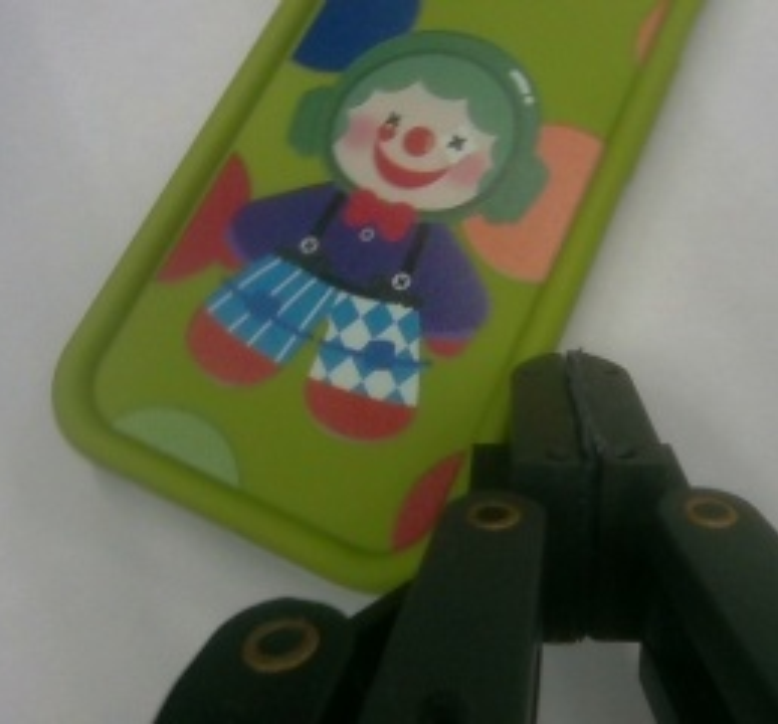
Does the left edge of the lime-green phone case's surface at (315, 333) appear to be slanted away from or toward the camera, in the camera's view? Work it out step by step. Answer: Normal (right, down, forward): [-0.26, -0.20, -0.95]
Result: Away from the camera
